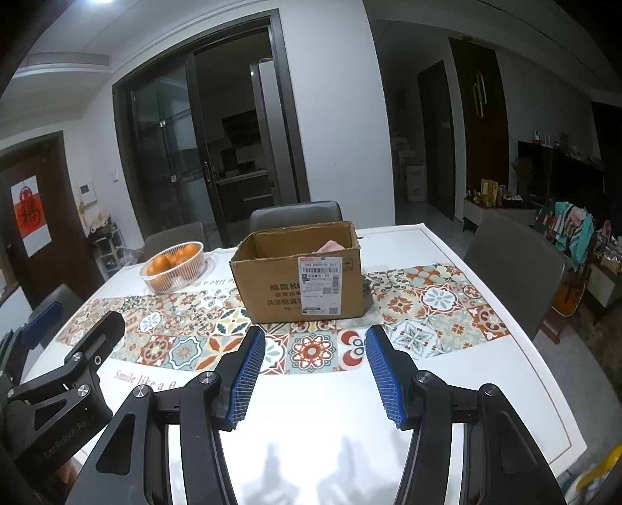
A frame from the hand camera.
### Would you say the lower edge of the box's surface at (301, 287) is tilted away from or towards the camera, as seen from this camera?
away from the camera

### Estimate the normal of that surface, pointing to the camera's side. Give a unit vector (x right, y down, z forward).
(-0.07, 0.45, -0.89)

